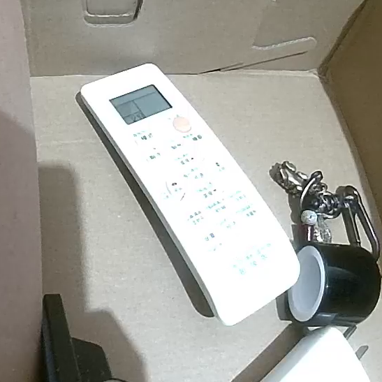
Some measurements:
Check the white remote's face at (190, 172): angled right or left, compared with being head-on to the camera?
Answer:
Right.
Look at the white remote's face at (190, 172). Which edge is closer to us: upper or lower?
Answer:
Lower.
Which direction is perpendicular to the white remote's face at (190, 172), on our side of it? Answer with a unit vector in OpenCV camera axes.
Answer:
(0.22, -0.50, -0.84)
